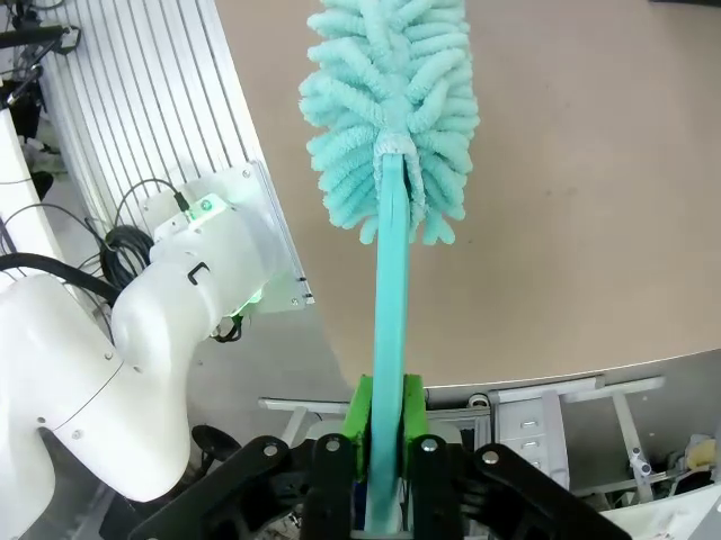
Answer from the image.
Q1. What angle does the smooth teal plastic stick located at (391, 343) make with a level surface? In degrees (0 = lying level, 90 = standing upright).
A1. 34 degrees.

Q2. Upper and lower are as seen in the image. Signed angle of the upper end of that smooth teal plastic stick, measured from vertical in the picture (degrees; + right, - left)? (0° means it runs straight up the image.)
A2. 3

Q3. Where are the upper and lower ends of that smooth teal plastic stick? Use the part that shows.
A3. (398, 154) and (378, 532)

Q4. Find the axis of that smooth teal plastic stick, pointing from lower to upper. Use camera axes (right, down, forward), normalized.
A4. x=0.05, y=-0.99, z=0.10

